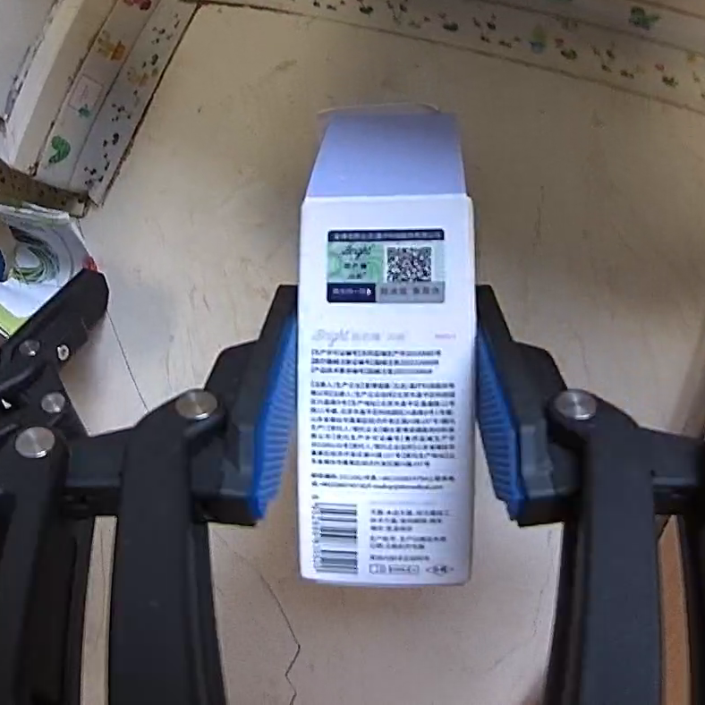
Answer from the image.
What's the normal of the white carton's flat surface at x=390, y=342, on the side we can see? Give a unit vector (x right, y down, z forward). [-0.18, 0.11, -0.98]
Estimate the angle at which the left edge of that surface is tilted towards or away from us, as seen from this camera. 6° away
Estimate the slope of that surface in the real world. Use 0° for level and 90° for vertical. 11°
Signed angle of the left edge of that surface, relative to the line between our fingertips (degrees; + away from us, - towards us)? 7
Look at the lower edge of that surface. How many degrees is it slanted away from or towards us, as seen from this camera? 5° away
